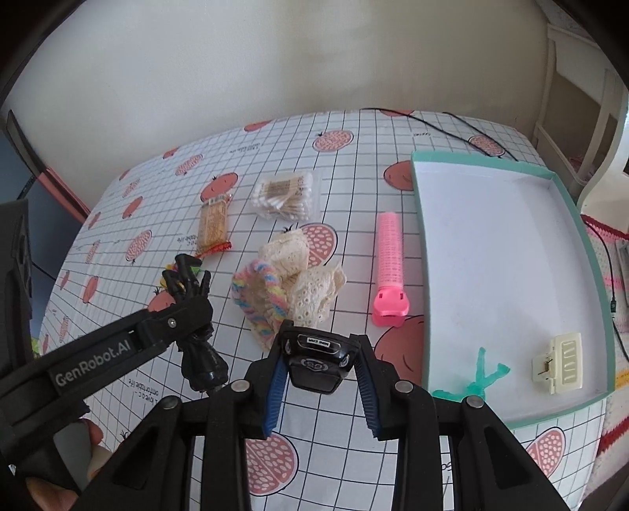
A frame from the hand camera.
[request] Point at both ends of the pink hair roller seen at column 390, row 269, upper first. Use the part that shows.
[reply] column 387, row 212 and column 390, row 327
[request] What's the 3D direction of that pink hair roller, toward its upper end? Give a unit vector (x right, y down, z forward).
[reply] (0.14, -0.81, 0.57)
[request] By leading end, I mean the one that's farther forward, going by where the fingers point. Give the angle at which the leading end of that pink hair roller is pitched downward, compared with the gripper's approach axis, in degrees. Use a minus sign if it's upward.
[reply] -45
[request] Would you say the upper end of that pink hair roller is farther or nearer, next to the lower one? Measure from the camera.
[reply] Farther
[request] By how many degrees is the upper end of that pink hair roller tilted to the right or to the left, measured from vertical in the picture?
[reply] 2 degrees left
